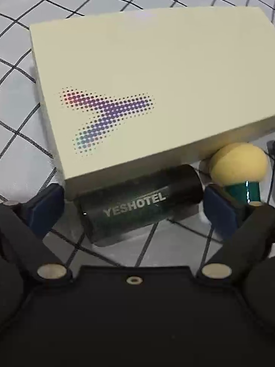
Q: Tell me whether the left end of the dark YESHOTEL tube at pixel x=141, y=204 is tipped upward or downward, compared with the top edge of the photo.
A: down
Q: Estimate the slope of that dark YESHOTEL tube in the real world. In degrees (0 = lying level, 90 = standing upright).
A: 4 degrees
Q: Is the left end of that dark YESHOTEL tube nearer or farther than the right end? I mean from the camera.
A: nearer
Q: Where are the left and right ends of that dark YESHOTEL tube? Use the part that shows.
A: x=81, y=225 and x=200, y=180
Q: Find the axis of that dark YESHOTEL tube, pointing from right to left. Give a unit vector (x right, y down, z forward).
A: [-0.90, 0.33, -0.27]
